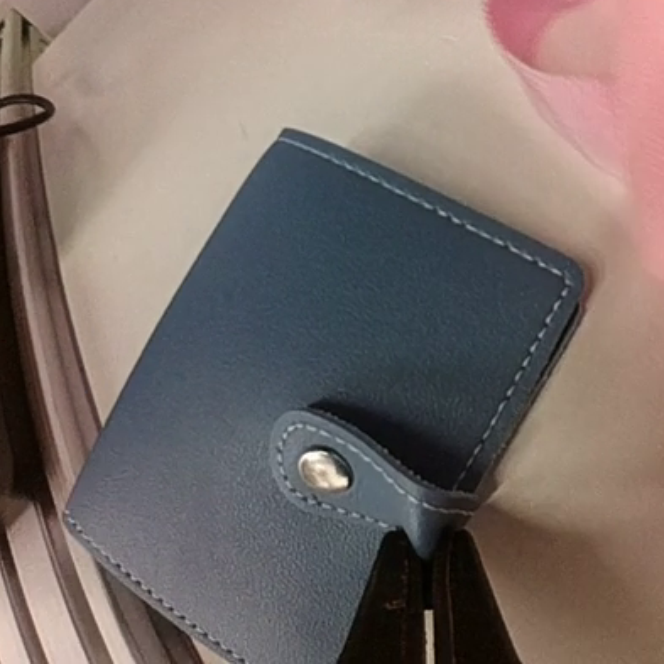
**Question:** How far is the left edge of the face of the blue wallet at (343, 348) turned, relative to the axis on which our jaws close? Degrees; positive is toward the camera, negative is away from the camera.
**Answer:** -8

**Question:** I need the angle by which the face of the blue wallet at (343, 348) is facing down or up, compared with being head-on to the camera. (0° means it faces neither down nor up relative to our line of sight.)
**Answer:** 7° up

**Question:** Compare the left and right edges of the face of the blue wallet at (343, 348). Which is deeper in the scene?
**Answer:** the left edge

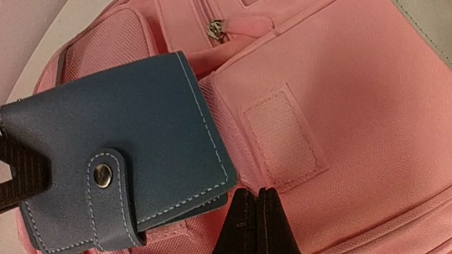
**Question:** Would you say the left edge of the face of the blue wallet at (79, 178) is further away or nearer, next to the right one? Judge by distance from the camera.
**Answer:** further away

